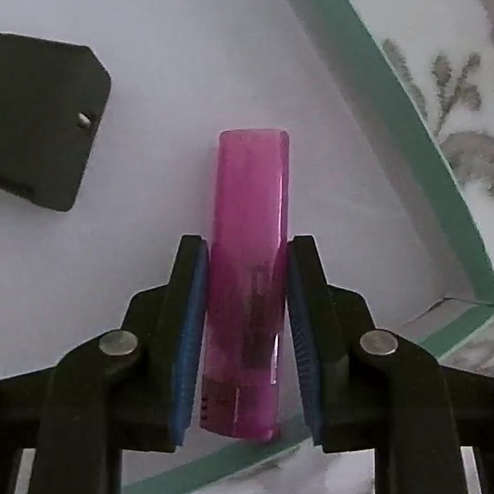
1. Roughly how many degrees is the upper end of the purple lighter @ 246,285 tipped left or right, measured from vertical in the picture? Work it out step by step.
Ends: upper 254,128; lower 236,440
Result: 3° right
